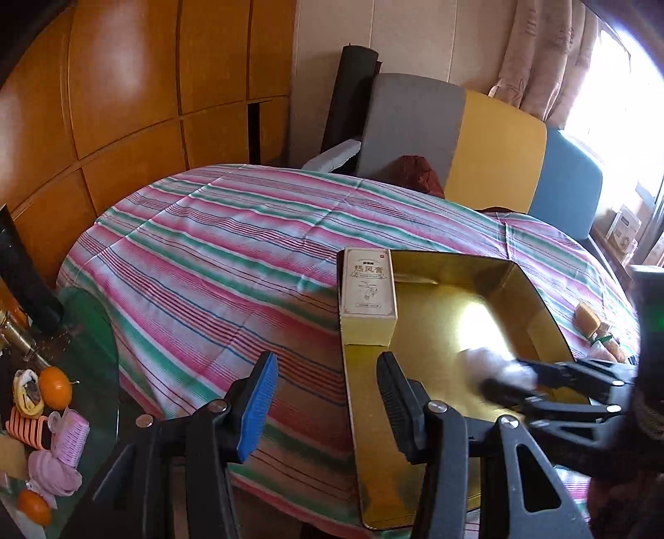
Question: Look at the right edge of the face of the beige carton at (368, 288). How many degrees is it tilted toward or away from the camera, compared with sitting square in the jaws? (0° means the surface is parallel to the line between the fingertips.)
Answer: Toward the camera by 2°.

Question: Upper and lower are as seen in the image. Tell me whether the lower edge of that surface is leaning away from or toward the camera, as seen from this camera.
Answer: Toward the camera.

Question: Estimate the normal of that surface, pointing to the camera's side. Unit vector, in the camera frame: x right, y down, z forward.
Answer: [-0.01, -0.71, -0.71]

